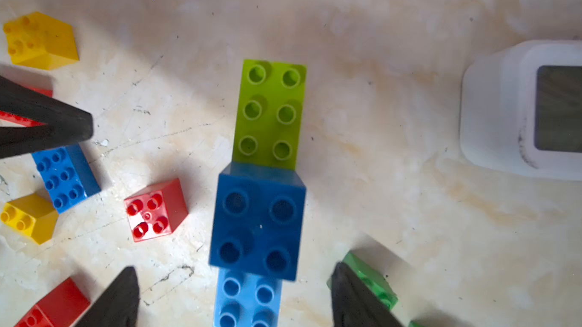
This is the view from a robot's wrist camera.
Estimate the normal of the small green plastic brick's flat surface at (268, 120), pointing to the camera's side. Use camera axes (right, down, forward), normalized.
x=0.08, y=0.09, z=-0.99
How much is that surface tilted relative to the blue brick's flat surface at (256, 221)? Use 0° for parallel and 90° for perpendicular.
1 degree.
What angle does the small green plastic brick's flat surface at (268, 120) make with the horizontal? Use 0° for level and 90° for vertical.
4 degrees.
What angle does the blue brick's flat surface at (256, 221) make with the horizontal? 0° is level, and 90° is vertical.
5 degrees.
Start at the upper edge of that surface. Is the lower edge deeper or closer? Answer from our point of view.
Deeper.
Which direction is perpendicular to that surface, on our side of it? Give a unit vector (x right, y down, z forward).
x=0.08, y=0.07, z=-0.99
